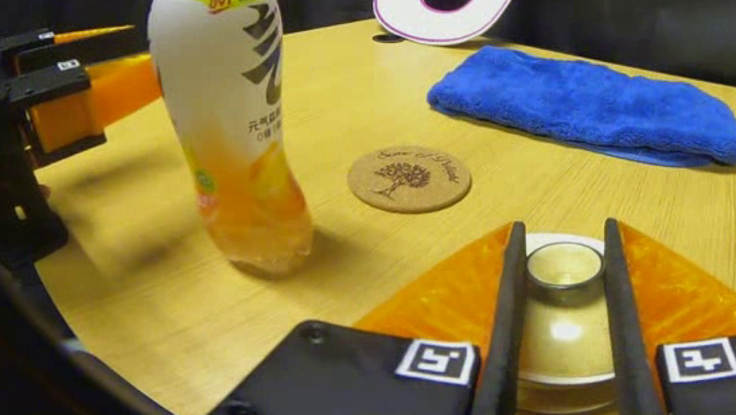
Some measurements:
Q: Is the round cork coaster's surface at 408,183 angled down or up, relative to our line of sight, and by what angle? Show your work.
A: Normal (right, down, forward): [-0.09, -0.79, -0.61]
Result: up by 56°
